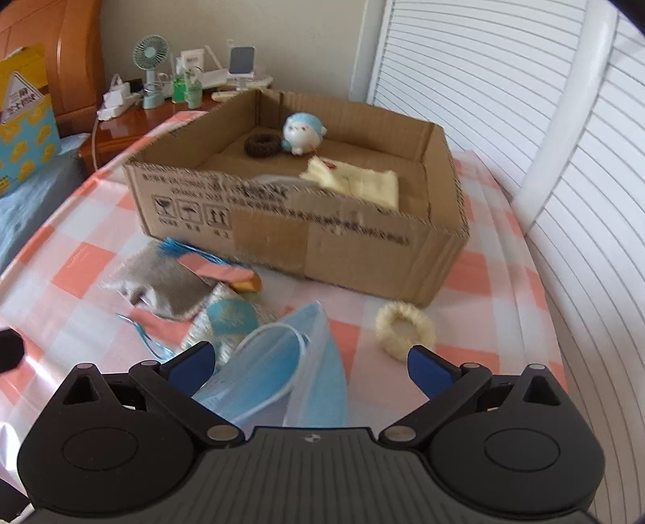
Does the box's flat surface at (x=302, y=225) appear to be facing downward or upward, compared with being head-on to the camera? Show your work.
Normal (right, down, forward): (-0.23, 0.68, -0.70)
Result: downward
